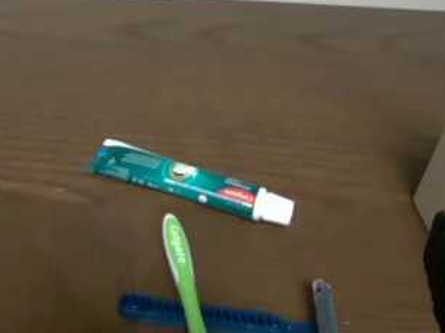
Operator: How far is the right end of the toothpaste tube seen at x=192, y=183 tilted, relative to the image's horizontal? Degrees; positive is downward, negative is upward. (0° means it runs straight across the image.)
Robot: 17
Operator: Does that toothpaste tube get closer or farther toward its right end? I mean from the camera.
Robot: closer
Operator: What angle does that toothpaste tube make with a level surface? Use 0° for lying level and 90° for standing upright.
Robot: 4 deg
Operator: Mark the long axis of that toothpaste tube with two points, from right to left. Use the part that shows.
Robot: x=292, y=213 and x=95, y=153
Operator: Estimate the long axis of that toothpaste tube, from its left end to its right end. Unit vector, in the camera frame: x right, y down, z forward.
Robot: x=0.94, y=0.26, z=-0.21
